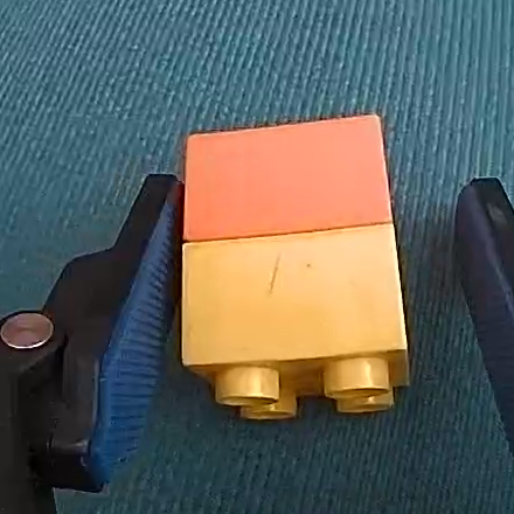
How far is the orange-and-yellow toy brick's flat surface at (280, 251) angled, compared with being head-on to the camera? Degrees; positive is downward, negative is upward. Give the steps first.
Normal (right, down, forward): [-0.19, -0.28, -0.94]
Result: -17
